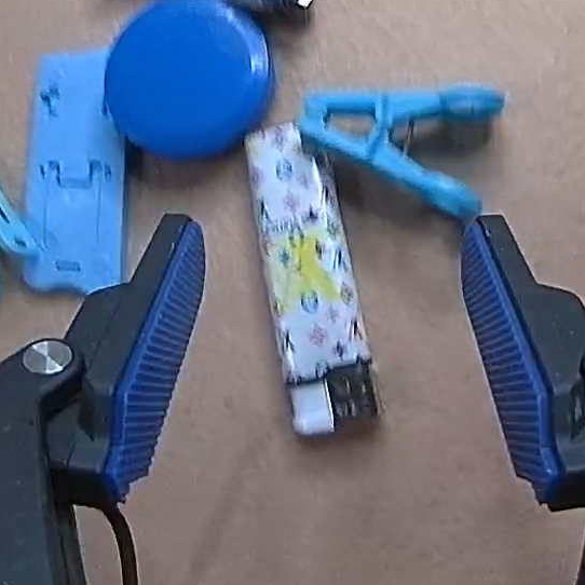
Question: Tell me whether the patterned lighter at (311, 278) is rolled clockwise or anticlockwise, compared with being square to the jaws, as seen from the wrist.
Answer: anticlockwise

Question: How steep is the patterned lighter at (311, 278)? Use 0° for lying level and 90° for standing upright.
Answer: 1 deg

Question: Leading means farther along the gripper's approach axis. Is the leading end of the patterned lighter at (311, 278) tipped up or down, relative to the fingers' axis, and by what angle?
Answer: up by 51 deg

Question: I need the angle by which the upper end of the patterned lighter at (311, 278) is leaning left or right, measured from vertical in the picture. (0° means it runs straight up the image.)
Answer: left by 10 deg

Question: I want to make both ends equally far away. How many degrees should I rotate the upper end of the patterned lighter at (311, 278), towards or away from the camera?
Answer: turn it towards the camera by 6 deg

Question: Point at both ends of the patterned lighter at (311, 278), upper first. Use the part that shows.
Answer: (285, 123) and (340, 431)

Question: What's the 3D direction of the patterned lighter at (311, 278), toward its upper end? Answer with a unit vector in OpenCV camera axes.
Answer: [-0.16, -0.98, 0.08]

